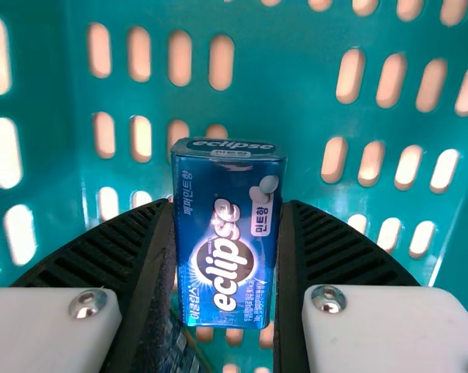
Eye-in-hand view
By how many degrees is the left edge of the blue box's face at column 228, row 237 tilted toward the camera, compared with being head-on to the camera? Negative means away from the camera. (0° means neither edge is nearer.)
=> -7
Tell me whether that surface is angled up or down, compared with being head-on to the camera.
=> down
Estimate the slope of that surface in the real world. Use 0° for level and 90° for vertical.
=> 2 deg
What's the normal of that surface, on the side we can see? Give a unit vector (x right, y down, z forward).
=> (-0.09, 0.36, -0.93)
